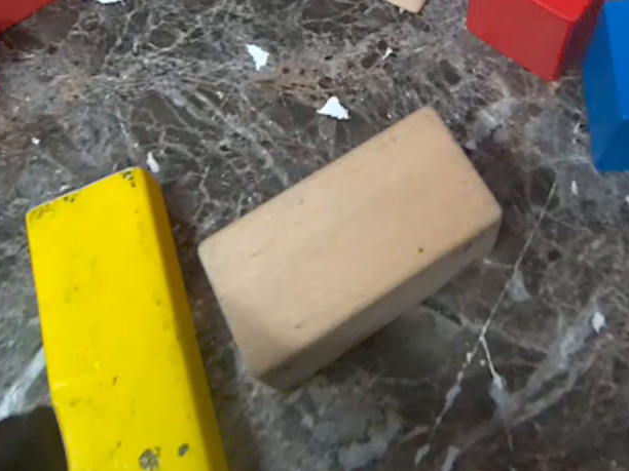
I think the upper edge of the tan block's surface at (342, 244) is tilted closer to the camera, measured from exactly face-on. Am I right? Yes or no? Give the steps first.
Normal (right, down, forward): [-0.14, -0.27, -0.95]
Result: no
